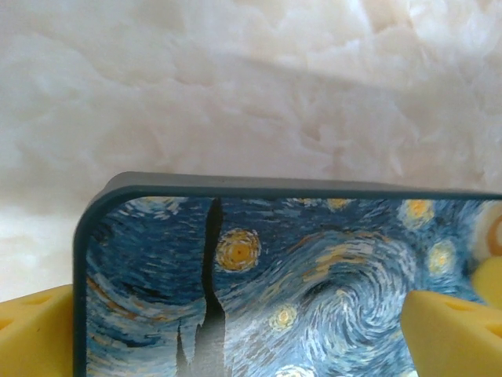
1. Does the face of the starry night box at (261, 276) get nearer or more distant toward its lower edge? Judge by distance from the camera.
more distant
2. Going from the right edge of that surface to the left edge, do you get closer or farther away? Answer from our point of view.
closer
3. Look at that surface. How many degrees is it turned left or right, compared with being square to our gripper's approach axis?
right by 23 degrees
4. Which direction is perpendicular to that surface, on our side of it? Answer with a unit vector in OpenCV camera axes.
x=0.39, y=0.13, z=-0.91
